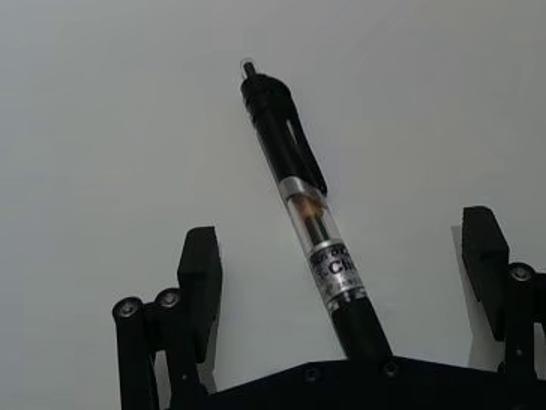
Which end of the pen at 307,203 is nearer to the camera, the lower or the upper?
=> The lower end
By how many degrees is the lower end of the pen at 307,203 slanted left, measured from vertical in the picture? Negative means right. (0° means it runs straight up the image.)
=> -22
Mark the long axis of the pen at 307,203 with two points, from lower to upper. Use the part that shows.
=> 371,365 and 250,58
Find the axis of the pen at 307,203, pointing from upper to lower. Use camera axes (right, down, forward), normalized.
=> (0.33, 0.87, -0.36)
